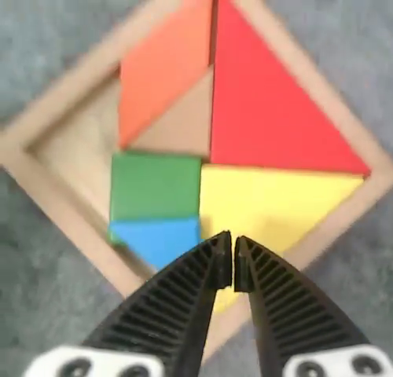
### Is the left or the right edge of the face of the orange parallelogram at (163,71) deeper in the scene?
Left

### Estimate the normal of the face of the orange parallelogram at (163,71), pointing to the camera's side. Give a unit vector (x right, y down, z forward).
(-0.08, 0.04, -1.00)

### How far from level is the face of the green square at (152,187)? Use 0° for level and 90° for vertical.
2 degrees

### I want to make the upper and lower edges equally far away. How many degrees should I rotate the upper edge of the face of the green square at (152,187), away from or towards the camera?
Turn it 1 degree away from the camera

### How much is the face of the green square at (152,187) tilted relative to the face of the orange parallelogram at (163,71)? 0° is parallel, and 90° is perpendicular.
2 degrees

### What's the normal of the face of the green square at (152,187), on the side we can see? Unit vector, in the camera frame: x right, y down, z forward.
(-0.07, 0.01, -1.00)

